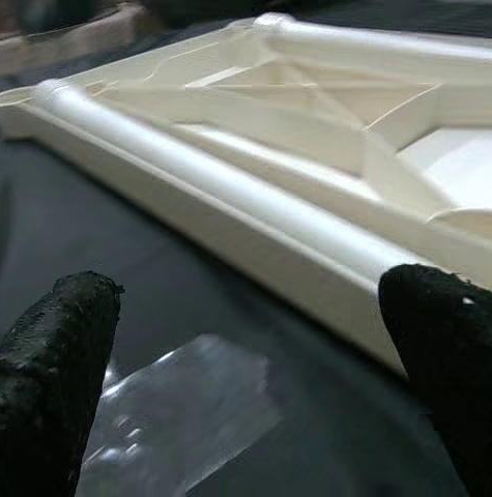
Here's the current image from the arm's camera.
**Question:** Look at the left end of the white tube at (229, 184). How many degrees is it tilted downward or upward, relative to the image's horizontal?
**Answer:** 26° upward

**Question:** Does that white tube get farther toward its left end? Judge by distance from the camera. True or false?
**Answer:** true

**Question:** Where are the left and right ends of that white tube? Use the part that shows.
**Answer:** (35, 88) and (414, 276)

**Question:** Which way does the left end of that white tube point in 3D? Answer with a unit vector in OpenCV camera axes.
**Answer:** (-0.69, -0.42, 0.59)

